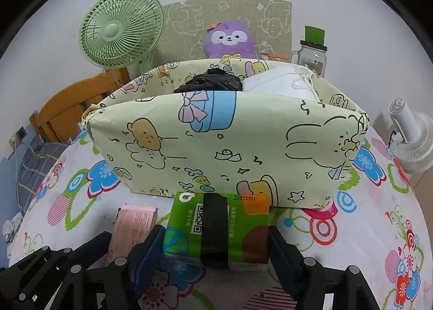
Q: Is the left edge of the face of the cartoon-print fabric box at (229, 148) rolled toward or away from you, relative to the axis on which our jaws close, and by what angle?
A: Away by 8°
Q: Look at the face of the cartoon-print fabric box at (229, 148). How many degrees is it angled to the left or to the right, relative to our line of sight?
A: Left by 5°
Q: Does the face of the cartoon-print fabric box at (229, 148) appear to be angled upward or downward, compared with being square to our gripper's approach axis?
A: Down
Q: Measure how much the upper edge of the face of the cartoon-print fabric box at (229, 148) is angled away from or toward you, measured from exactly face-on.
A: Toward by 41°
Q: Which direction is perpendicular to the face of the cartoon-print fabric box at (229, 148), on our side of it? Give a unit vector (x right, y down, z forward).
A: x=-0.13, y=0.68, z=-0.72
